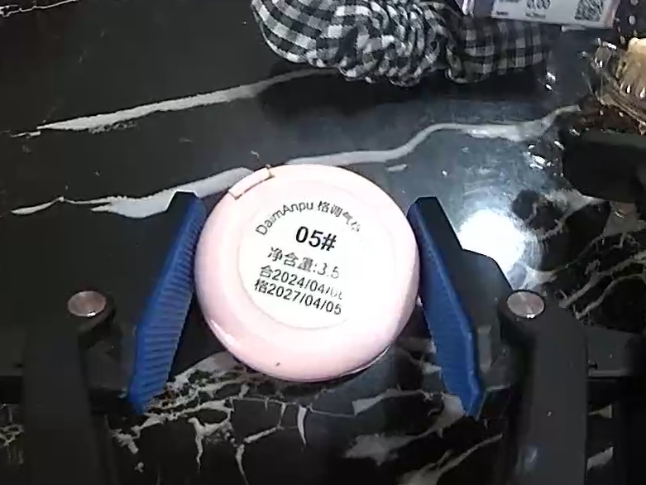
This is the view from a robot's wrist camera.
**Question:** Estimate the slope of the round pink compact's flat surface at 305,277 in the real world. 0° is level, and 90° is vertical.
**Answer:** 2 degrees

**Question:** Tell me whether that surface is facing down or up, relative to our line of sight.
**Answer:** Up

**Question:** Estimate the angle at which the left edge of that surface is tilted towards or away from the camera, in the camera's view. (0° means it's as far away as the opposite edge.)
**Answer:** Towards the camera by 4 degrees

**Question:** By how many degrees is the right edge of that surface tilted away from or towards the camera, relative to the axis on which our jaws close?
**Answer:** Away from the camera by 2 degrees

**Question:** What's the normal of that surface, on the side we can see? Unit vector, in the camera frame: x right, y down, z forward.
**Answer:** x=0.09, y=-0.26, z=-0.96

